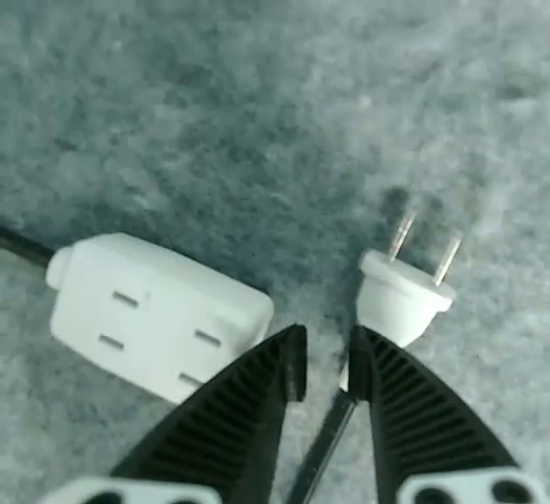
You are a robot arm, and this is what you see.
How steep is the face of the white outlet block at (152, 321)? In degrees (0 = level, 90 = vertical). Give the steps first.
Normal (right, down, forward): [-0.22, 0.12, -0.97]
Up: [-0.22, 0.20, -0.95]
Result: 5°
